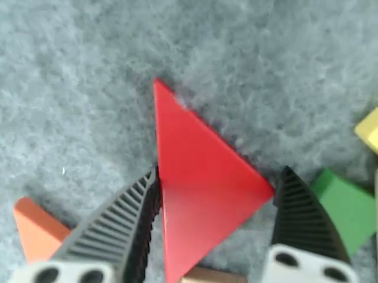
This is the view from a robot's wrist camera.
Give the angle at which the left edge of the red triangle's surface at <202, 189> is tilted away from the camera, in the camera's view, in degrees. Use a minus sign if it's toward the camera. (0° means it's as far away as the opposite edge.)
-4

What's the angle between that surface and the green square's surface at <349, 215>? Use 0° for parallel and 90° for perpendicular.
6 deg

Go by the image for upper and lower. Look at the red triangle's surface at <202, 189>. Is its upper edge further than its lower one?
nope

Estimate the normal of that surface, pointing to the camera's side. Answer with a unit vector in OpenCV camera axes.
x=0.01, y=0.31, z=-0.95

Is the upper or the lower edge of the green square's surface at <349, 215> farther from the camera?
the lower edge

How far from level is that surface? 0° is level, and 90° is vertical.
4 deg

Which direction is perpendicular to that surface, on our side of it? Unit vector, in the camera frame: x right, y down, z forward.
x=0.07, y=0.39, z=-0.92

